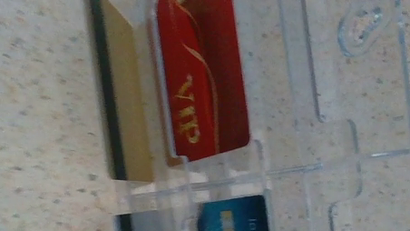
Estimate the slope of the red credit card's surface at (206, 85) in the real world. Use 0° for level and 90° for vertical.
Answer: 55 degrees.
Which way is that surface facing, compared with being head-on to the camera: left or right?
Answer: Left.
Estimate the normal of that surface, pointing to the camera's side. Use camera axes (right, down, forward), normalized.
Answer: (-0.66, -0.06, -0.74)
